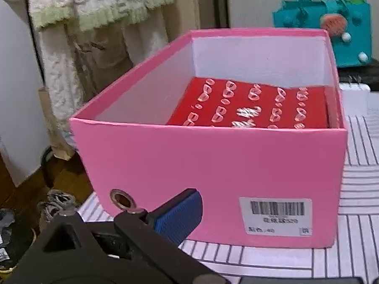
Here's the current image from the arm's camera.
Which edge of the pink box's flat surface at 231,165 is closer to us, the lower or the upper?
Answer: The upper edge.
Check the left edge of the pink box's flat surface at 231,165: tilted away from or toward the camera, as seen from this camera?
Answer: Away from the camera.
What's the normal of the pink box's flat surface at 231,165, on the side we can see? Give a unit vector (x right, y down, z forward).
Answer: (-0.36, 0.53, -0.77)
